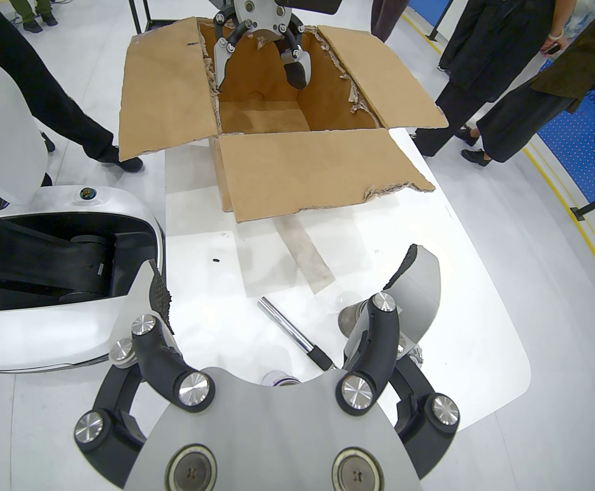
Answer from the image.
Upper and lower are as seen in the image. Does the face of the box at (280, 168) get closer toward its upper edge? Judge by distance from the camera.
no

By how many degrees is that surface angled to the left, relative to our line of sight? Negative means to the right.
-7

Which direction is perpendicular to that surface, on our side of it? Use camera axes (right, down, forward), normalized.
[0.15, -0.41, -0.90]

